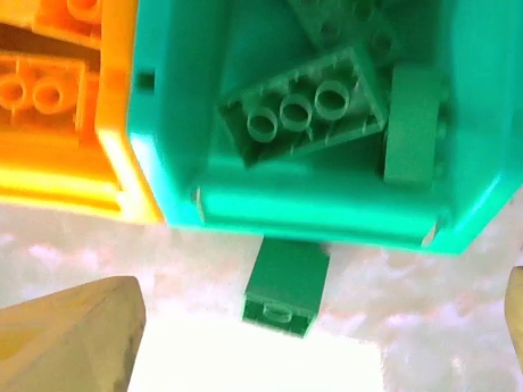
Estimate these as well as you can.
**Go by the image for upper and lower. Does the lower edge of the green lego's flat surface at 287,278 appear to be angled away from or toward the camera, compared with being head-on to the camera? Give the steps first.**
Normal (right, down, forward): x=0.04, y=-0.58, z=-0.82
Result: Toward the camera.

